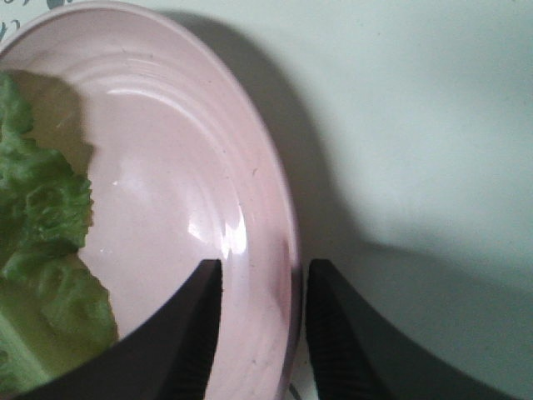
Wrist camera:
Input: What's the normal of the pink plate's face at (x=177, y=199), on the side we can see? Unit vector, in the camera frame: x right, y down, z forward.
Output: [-0.43, 0.01, -0.90]
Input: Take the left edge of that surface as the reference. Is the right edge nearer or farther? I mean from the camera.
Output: nearer
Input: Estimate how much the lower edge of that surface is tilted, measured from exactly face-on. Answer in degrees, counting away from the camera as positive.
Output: 1
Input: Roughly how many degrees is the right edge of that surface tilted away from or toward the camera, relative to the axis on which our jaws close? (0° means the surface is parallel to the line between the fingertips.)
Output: 27° toward
